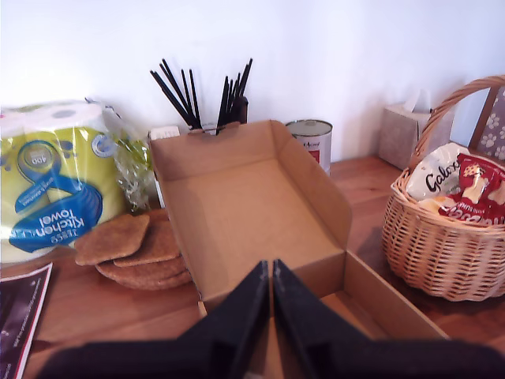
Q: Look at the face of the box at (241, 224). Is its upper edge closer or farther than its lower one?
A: Farther.
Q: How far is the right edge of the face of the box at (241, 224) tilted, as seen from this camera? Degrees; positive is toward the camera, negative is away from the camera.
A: -4
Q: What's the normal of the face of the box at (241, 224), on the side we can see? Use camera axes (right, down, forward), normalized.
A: x=0.07, y=-0.72, z=-0.69
